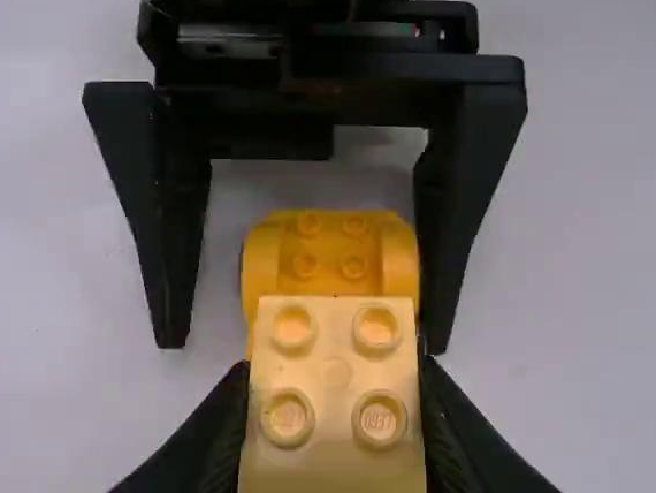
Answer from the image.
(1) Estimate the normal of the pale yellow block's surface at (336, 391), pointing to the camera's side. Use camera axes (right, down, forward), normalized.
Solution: [-0.02, -0.45, -0.89]
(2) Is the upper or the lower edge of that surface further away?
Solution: The upper edge.
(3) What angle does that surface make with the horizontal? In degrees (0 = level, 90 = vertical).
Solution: 1°.
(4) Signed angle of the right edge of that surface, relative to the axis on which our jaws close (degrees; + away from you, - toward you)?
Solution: 0
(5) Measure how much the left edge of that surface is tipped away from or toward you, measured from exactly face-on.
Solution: 0°.
